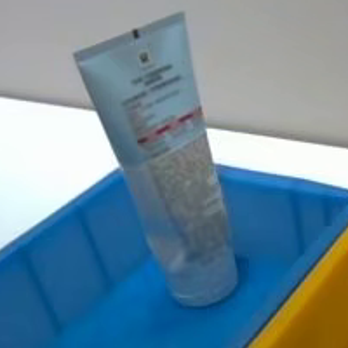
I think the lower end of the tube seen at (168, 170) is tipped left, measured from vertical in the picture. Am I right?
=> nope
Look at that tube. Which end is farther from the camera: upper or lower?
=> the lower end
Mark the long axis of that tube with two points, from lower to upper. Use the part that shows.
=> (212, 302) and (120, 22)
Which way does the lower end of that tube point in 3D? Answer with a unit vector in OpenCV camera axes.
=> (0.25, 0.90, 0.34)
